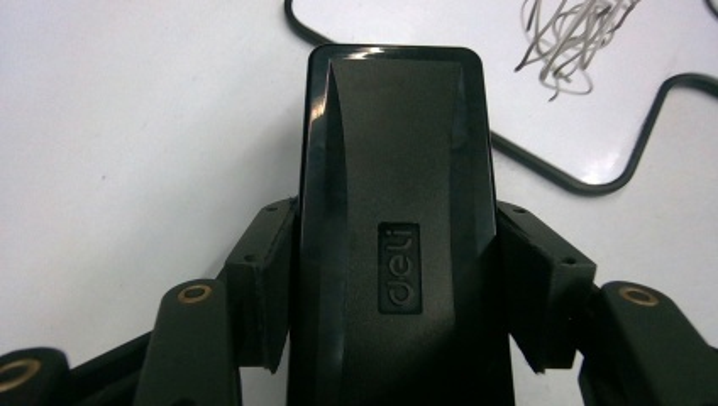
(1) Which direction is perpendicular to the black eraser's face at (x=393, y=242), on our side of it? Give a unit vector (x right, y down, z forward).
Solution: (0.05, -0.26, -0.96)
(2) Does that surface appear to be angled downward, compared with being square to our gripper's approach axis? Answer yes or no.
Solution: No.
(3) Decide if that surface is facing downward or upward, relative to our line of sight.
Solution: Upward.
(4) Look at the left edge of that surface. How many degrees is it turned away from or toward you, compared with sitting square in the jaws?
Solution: Toward me by 3 degrees.
